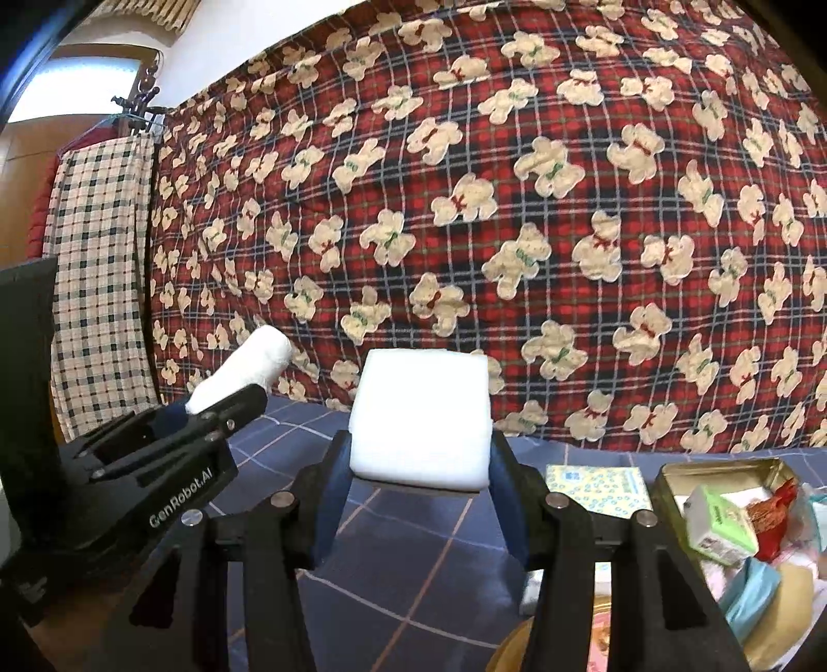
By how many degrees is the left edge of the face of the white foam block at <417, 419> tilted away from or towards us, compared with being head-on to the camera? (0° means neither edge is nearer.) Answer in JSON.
{"direction": "away", "degrees": 6}
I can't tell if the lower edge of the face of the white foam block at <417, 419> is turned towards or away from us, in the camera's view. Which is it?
Towards
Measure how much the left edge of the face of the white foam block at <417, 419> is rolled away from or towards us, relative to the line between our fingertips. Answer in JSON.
{"direction": "away", "degrees": 6}
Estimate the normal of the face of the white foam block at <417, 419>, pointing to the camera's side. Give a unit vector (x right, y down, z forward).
x=-0.10, y=-0.65, z=-0.75
